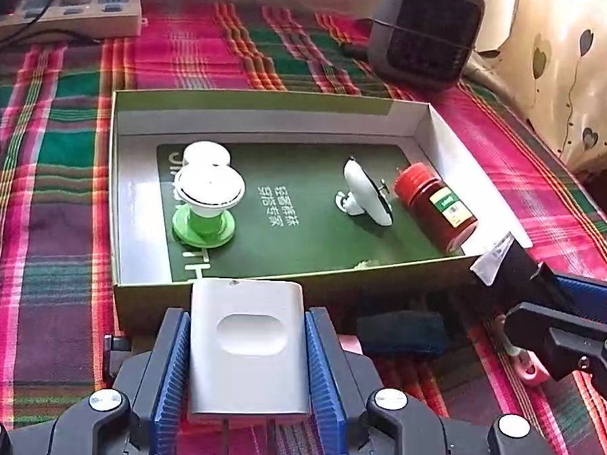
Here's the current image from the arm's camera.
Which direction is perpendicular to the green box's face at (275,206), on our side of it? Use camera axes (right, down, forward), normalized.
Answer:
x=0.27, y=-0.65, z=-0.71
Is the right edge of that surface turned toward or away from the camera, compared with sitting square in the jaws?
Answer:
away from the camera
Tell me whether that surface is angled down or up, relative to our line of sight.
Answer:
up
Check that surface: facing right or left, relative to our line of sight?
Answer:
right
